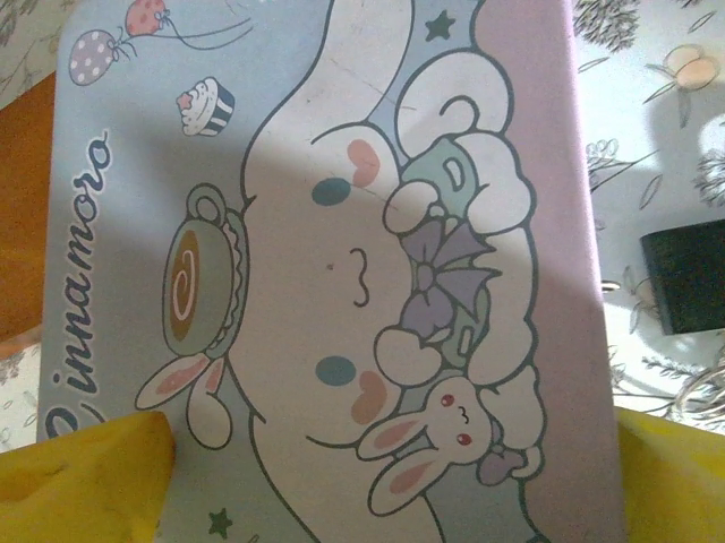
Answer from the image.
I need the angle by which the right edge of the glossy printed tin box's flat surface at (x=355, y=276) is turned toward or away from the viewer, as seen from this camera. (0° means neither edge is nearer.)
23° toward
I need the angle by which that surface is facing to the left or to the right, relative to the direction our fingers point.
23° left
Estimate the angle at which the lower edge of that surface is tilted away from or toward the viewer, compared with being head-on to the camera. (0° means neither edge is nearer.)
4° toward
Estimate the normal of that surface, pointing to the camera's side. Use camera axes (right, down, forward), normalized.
(-0.37, -0.08, -0.93)
